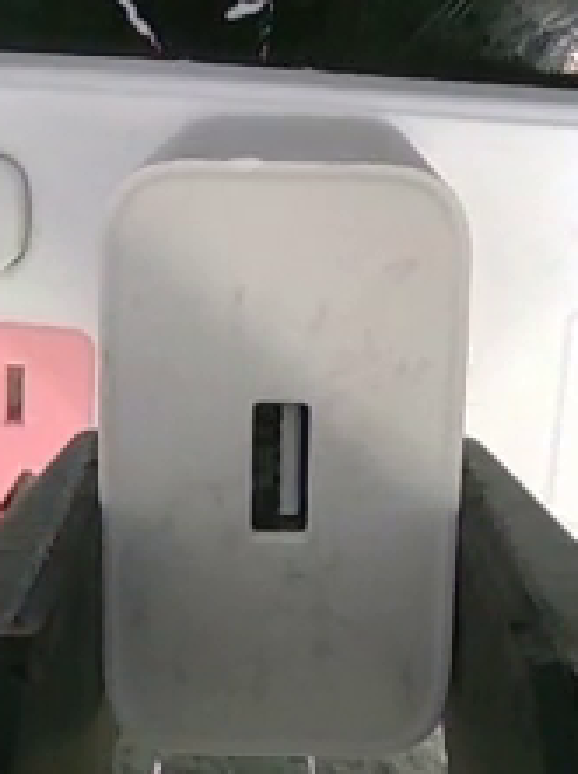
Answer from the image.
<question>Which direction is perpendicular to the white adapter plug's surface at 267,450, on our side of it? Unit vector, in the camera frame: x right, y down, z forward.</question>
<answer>[0.04, 0.26, -0.96]</answer>
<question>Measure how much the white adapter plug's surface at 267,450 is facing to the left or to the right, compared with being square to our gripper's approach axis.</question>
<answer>To the right by 4°</answer>
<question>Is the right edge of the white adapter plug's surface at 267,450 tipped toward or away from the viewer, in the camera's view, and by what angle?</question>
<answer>Away from the viewer by 2°</answer>
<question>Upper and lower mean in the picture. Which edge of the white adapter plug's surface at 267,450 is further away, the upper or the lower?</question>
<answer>The lower edge</answer>
